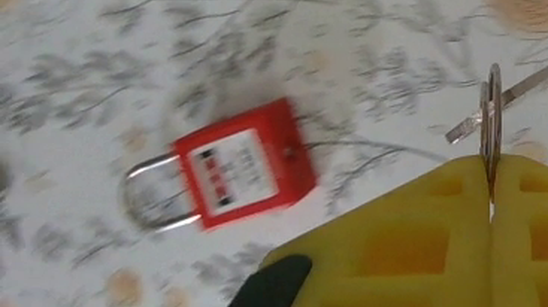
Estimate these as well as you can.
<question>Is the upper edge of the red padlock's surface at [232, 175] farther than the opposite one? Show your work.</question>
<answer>Normal (right, down, forward): x=-0.52, y=0.31, z=-0.80
Result: No</answer>
